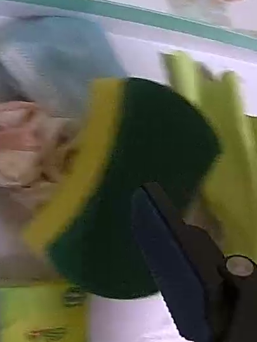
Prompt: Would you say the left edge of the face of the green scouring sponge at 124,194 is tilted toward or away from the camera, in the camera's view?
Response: Toward the camera.

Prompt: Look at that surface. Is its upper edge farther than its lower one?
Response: No.

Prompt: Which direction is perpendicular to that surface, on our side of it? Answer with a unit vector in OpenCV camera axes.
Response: [0.56, 0.16, -0.81]

